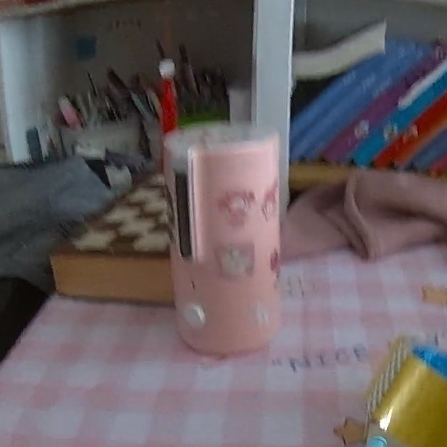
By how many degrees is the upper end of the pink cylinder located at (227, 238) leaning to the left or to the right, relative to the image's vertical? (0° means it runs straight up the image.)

to the left by 1°

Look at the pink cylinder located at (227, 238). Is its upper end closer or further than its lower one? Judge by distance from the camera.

closer

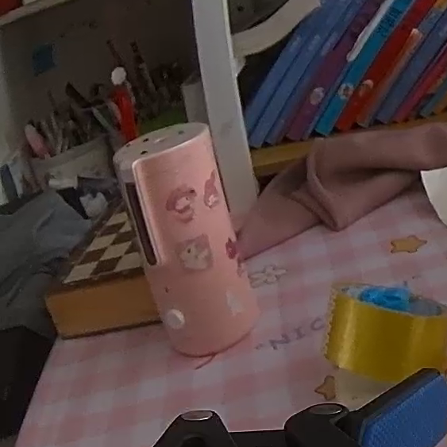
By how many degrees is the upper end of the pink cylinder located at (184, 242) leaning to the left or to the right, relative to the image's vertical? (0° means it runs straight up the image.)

to the left by 17°

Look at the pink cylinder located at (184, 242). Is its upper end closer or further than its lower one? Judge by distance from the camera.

closer

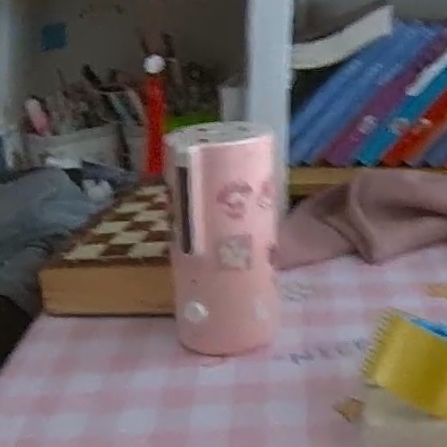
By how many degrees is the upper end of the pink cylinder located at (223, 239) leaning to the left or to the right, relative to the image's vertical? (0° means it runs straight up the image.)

to the left by 1°

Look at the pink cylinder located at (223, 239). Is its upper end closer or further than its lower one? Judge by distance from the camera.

closer

